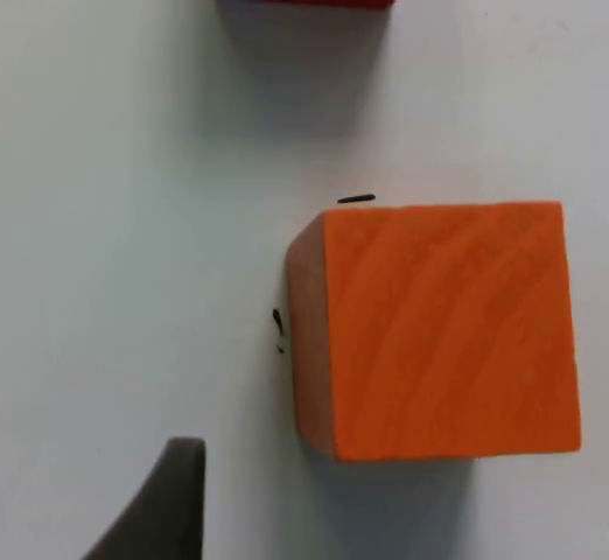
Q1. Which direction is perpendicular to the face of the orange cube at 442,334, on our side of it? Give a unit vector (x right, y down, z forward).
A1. [0.11, -0.13, -0.99]

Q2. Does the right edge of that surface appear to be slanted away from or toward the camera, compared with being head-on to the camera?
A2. Away from the camera.

